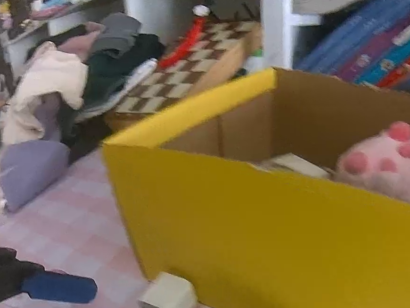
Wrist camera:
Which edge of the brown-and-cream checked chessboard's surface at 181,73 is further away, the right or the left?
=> The left edge
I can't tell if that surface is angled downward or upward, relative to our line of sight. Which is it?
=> Upward
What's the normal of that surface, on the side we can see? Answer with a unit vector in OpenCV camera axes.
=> (-0.40, -0.65, -0.65)
